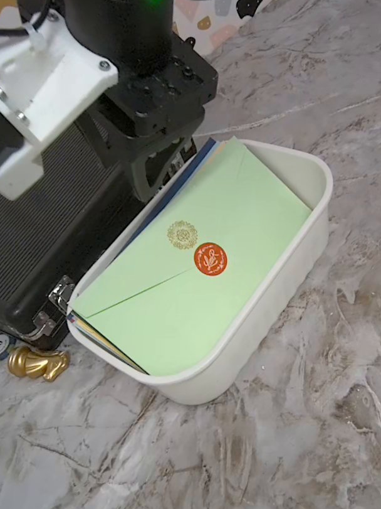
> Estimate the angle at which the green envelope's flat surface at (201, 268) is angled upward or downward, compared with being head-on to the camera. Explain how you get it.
Normal (right, down, forward): x=0.13, y=-0.43, z=-0.89
Result: 24 deg upward.
